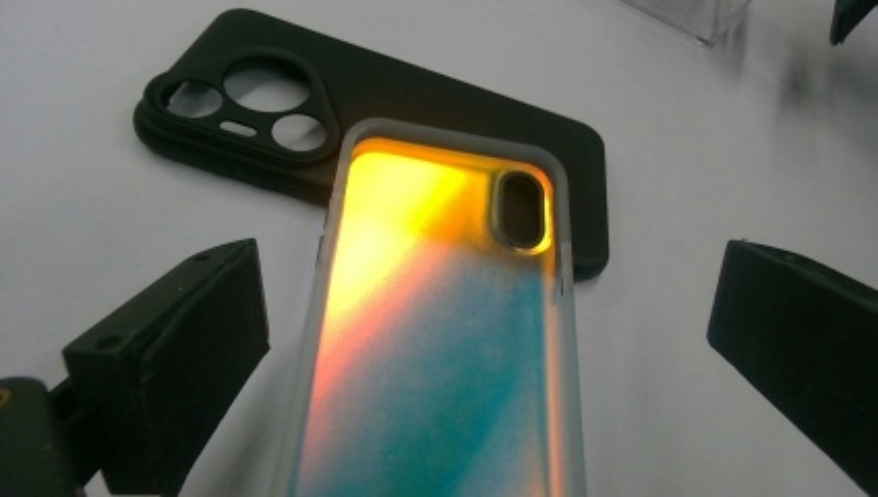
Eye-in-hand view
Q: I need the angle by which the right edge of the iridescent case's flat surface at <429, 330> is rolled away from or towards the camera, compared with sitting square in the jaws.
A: away from the camera by 12°
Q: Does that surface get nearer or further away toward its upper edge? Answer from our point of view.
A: further away
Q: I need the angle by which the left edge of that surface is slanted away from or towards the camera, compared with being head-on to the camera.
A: towards the camera by 12°
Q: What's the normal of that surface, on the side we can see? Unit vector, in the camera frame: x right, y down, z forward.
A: x=0.21, y=-0.45, z=-0.87
